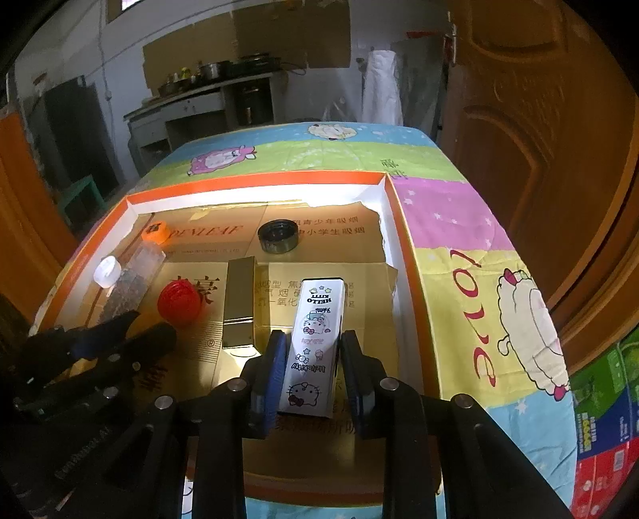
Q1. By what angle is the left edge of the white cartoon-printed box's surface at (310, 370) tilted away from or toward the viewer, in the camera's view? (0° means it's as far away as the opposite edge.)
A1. 4° away

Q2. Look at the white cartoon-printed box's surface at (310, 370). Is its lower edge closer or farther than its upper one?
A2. Closer

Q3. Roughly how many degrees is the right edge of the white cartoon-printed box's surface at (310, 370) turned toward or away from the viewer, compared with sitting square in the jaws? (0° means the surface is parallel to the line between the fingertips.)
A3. 3° toward

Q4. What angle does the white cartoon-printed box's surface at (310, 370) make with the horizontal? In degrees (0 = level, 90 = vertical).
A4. 9°

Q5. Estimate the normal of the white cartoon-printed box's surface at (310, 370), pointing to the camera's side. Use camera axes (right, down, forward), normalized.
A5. (-0.03, -0.57, -0.82)

